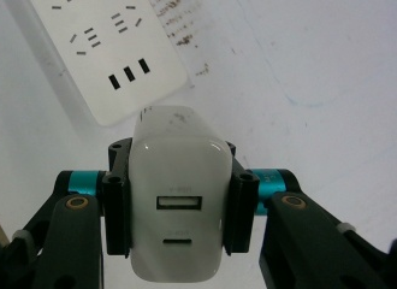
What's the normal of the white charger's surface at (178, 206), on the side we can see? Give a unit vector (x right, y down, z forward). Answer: (0.20, 0.29, -0.93)
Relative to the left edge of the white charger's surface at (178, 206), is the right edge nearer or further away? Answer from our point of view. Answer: Further away
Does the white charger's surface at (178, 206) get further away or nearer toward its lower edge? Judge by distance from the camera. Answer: Further away
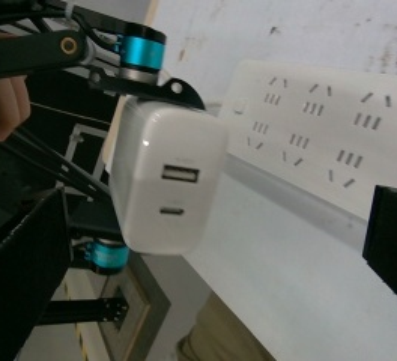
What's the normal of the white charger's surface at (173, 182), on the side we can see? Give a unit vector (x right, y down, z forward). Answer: (0.29, 0.34, -0.90)
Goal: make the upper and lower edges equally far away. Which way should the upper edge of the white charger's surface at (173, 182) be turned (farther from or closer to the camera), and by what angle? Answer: Turn it farther from the camera by 21°
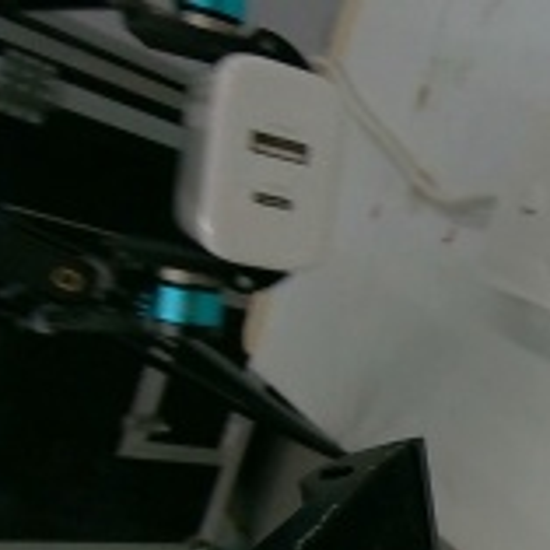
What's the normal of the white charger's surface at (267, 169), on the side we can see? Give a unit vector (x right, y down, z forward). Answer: (0.14, 0.13, -0.98)
